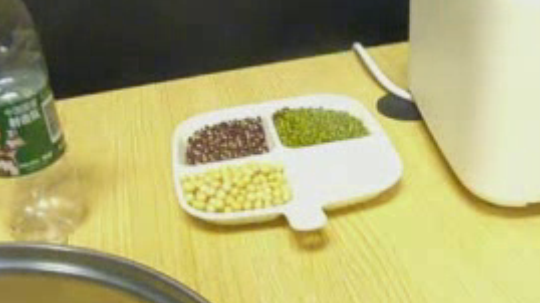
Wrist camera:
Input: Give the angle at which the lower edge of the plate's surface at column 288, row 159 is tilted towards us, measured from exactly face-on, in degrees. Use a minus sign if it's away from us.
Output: 58
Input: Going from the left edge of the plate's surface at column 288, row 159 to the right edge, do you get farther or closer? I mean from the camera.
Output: Closer
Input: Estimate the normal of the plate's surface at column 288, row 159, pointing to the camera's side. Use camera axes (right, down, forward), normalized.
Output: x=-0.13, y=-0.85, z=-0.51
